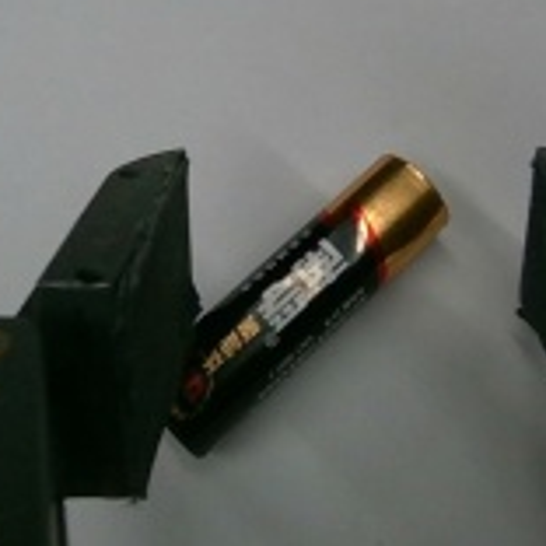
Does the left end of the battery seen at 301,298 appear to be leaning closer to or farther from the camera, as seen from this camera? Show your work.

Ends: left 166,423; right 428,179
Axis, right to left (right, down, forward): (-0.73, 0.66, -0.16)
Result: Closer to the camera

